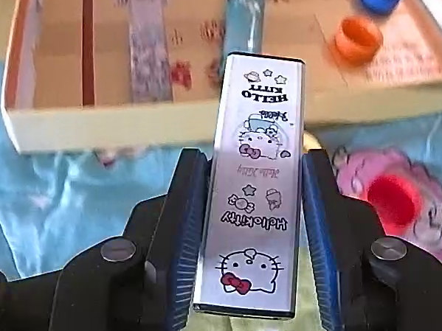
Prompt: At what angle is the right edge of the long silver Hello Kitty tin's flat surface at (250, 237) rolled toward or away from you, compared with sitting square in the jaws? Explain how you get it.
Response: Normal (right, down, forward): x=-0.01, y=-0.33, z=-0.94
Line between the fingertips: x=1.00, y=0.01, z=-0.06
Result: away by 2°

